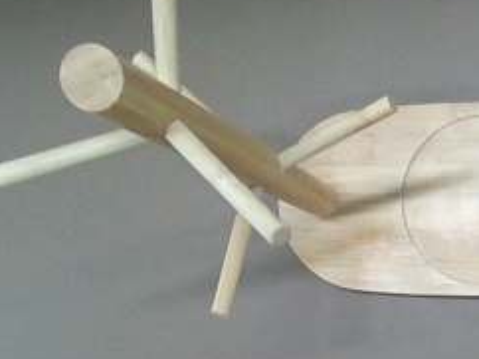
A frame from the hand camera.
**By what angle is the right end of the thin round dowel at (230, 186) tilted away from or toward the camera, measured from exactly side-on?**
41 degrees toward

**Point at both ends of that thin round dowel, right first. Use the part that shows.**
(285, 241) and (170, 126)

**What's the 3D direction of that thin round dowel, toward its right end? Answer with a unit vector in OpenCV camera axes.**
[0.54, 0.53, -0.65]

